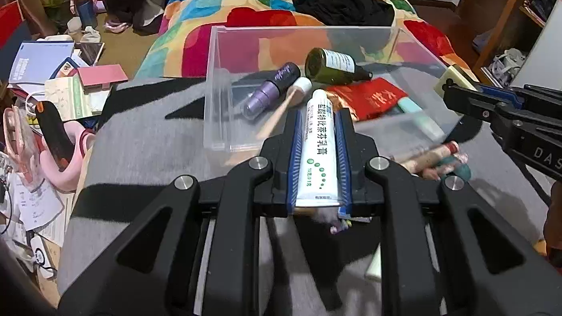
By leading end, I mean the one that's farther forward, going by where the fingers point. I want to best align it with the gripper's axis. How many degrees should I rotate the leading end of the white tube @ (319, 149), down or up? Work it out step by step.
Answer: Ends: upper (320, 89); lower (318, 208)
Axis, lower to upper (right, down, forward): [0.14, -0.76, 0.64]
Fingers: [0.13, -0.64, 0.76]
Result: Turn it 10 deg down
